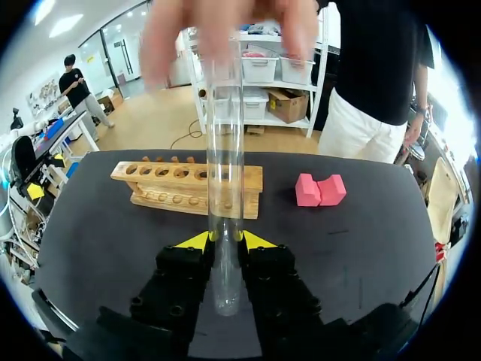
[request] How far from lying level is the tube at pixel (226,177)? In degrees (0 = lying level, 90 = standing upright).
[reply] 40°
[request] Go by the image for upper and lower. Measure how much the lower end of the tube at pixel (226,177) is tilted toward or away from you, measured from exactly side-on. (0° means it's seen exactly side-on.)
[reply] 3° away from me
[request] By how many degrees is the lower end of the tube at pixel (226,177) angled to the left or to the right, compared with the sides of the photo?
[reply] 1° to the right
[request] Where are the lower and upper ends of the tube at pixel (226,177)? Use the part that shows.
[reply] (228,315) and (226,39)
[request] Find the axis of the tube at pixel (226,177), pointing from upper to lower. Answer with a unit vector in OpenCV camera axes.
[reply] (0.01, 1.00, 0.04)
